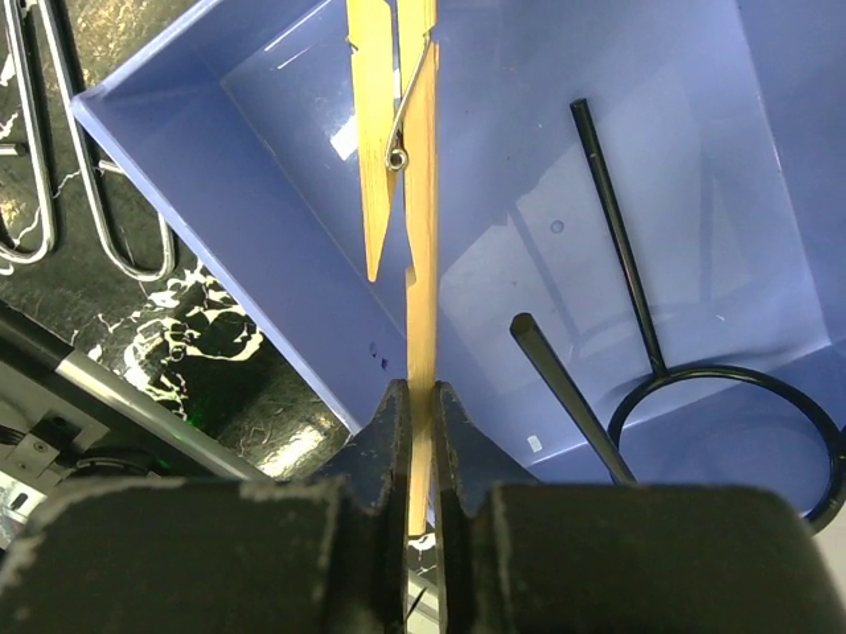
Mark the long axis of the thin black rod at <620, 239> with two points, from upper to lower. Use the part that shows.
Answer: <577, 100> and <661, 375>
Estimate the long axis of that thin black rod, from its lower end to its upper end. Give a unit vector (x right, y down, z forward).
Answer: x=-0.42, y=-0.81, z=-0.41
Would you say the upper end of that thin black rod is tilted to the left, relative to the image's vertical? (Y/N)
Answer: Y
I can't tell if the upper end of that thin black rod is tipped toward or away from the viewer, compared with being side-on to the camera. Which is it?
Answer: toward
